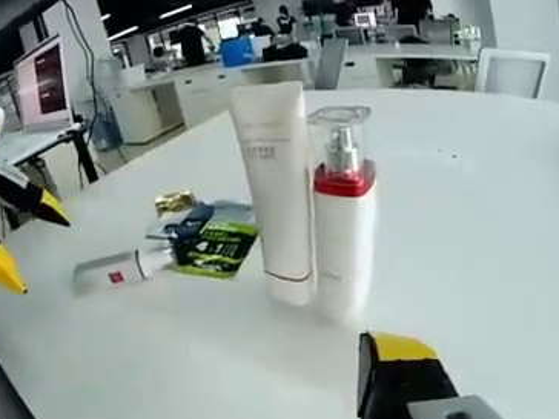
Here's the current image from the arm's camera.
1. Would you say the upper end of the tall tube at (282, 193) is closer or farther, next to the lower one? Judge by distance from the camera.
Closer.
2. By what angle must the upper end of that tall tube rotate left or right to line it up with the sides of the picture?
Turn it right by 8 degrees.
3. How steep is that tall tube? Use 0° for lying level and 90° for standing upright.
86 degrees.
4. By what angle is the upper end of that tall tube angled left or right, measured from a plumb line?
0 degrees.
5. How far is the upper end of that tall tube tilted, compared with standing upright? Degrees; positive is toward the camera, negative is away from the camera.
-4
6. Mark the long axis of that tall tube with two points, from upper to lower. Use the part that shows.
(262, 83) and (293, 305)
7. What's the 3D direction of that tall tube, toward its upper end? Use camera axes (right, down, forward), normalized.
x=-0.12, y=-0.89, z=-0.44
